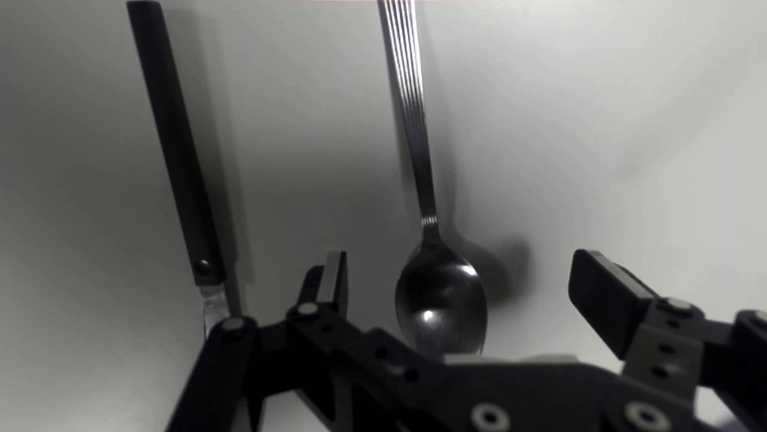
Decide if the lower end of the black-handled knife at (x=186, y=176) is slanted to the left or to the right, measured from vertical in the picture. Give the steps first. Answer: Ends: lower (x=223, y=331); upper (x=143, y=0)
Result: Right.
